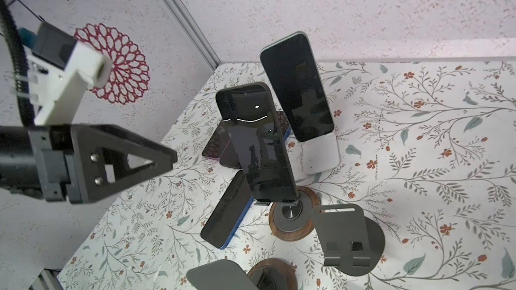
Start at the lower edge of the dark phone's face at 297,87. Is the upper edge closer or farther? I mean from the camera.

Closer.

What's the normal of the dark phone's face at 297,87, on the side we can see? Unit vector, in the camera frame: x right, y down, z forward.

x=-0.16, y=0.57, z=-0.80

